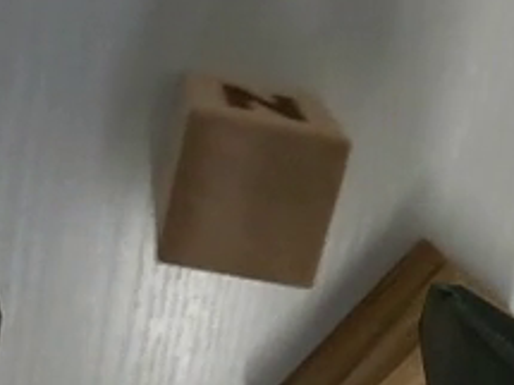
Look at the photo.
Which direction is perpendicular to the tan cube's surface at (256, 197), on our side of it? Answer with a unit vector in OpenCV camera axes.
(0.14, 0.34, -0.93)

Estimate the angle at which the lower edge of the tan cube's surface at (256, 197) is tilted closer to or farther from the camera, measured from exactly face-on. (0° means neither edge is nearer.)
20° farther from the camera.

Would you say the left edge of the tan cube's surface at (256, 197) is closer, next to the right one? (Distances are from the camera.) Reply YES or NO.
YES

